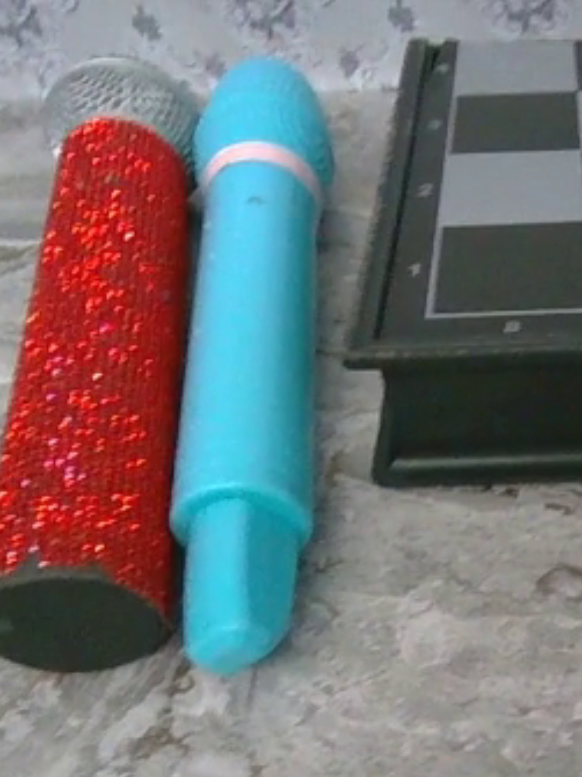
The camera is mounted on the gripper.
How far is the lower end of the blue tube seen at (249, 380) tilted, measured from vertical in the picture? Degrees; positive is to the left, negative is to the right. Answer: 3
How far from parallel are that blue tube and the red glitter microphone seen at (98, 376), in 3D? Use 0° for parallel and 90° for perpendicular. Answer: 4°.
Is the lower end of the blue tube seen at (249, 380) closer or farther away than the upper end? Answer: Closer.
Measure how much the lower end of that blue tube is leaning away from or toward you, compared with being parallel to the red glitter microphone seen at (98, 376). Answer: 3° away from me.
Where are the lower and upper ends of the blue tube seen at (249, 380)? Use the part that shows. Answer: (234, 673) and (268, 59)
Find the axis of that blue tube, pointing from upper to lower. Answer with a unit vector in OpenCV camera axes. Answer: (-0.03, 0.70, -0.71)
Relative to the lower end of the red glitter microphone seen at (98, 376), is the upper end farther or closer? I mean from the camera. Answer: Farther.
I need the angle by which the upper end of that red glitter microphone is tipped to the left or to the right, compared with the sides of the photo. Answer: 6° to the right.
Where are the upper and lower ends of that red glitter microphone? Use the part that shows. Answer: (133, 61) and (68, 671)
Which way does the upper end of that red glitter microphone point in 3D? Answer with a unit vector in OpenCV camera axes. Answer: (-0.03, -0.67, 0.74)
